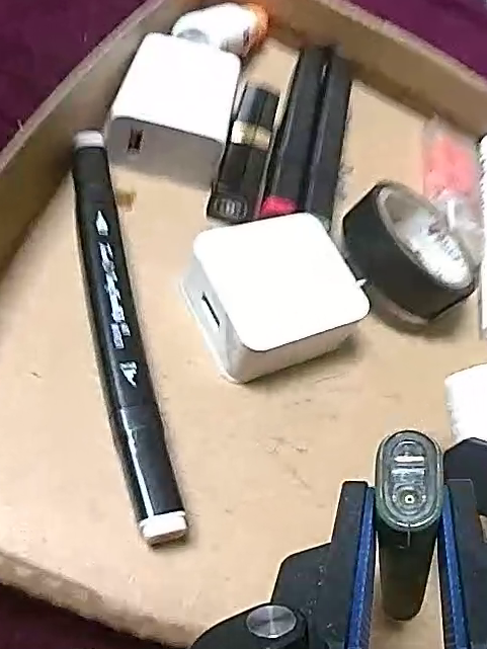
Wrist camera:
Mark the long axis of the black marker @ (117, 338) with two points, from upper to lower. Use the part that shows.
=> (88, 130) and (166, 542)
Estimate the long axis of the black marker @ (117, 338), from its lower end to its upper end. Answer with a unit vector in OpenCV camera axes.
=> (-0.26, -0.86, 0.45)
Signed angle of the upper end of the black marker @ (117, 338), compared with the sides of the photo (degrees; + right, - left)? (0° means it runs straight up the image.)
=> -11
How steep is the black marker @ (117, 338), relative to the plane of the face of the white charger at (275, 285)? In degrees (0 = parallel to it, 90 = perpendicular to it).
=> 1 degree
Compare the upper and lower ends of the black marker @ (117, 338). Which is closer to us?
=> Lower
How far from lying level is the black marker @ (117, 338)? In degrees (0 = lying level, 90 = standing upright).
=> 0 degrees
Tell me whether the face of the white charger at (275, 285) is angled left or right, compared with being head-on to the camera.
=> Right
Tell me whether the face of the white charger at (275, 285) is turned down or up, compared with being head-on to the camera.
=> Up
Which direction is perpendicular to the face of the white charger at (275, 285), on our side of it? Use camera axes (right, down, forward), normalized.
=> (0.31, -0.49, -0.81)
